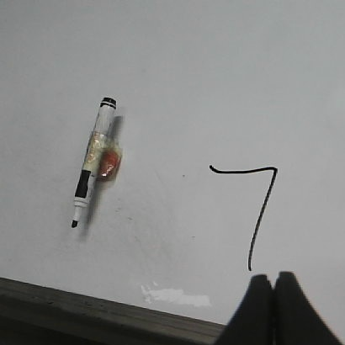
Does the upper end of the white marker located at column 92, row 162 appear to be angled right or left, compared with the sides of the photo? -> Right
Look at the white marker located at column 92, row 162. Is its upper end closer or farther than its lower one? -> Farther
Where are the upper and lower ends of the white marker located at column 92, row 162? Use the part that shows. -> column 110, row 97 and column 73, row 227
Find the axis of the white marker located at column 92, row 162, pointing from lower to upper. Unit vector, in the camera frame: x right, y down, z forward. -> [0.23, -0.96, 0.16]
